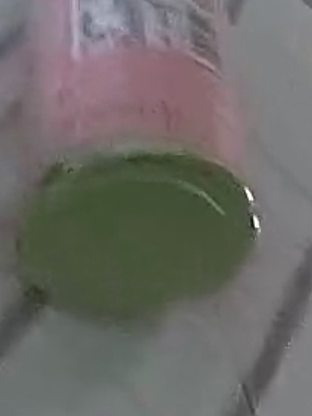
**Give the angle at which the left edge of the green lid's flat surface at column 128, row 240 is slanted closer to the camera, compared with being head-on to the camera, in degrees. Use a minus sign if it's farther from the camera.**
2

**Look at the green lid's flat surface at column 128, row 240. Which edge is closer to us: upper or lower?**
the upper edge

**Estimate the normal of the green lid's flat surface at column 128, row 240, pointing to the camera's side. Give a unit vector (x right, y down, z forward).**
x=0.05, y=0.74, z=-0.67

